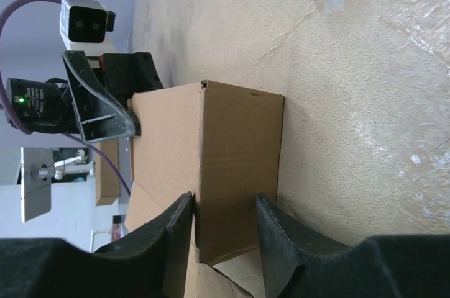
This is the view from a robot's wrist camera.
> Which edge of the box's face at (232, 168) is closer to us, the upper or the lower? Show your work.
Normal (right, down, forward): x=0.50, y=0.16, z=-0.85
Result: The upper edge
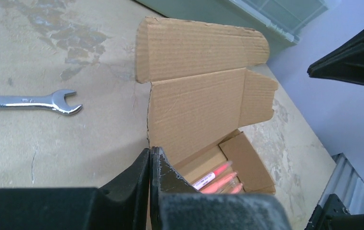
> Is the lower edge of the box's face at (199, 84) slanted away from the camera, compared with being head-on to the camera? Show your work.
Normal (right, down, forward): x=0.70, y=0.23, z=-0.67
Result: Yes
